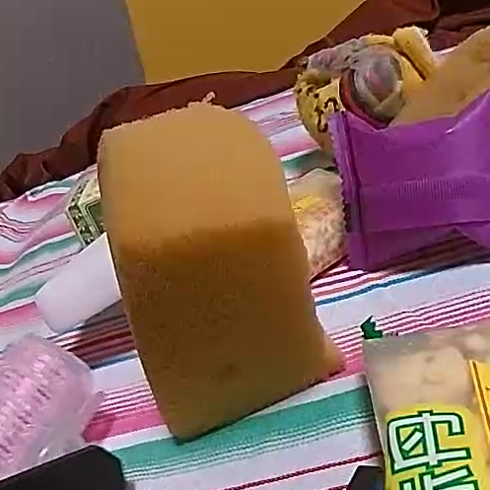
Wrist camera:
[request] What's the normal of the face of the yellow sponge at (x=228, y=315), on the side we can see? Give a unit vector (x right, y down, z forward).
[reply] x=0.20, y=0.66, z=-0.72
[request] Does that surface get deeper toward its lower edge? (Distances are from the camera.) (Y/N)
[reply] Y
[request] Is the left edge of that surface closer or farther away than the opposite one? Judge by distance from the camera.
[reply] closer
